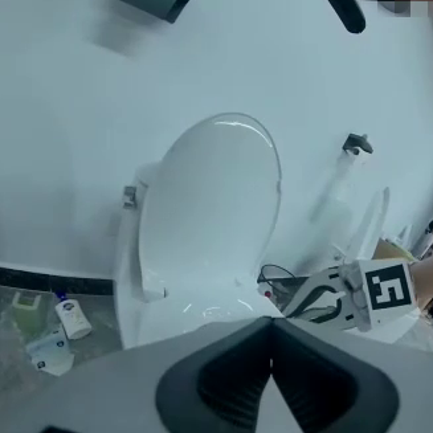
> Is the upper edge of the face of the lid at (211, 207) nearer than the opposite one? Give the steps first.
Normal (right, down, forward): [0.43, 0.30, -0.85]
Result: Yes
